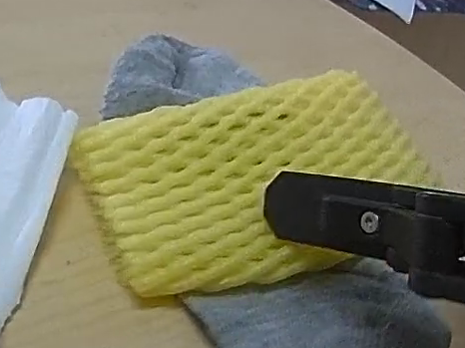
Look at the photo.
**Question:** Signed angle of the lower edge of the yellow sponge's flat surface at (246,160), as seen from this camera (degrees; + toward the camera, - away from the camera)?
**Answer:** 37

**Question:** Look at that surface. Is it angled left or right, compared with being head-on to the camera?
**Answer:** right

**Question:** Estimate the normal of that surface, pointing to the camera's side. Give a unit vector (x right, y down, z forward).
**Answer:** (0.24, -0.57, -0.79)

